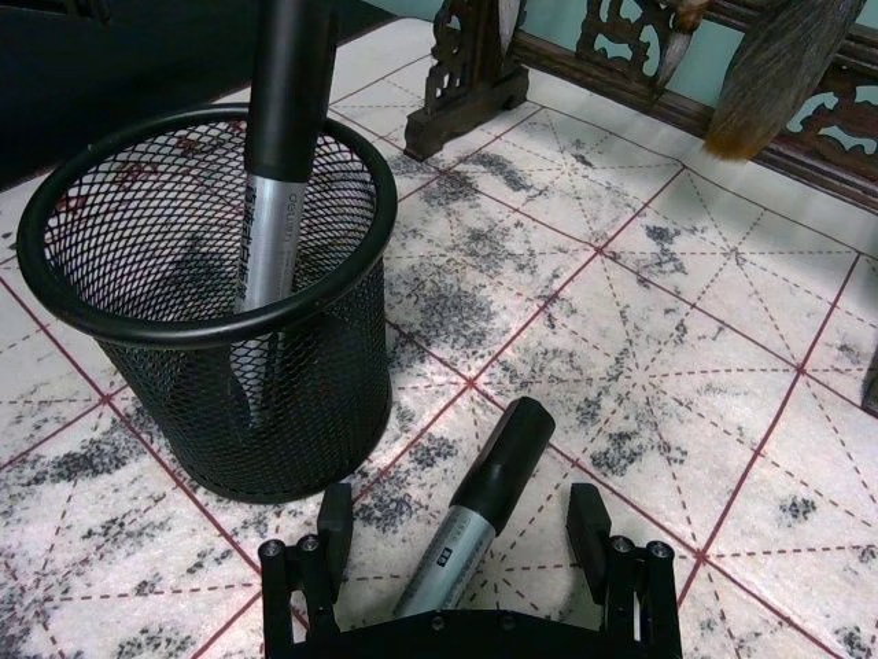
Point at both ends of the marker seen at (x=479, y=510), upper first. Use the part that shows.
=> (x=538, y=402) and (x=413, y=629)
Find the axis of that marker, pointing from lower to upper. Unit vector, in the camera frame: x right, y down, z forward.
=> x=0.51, y=-0.71, z=0.49
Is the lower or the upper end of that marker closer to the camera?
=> Lower
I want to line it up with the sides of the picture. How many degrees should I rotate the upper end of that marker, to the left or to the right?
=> Turn it 29 degrees left
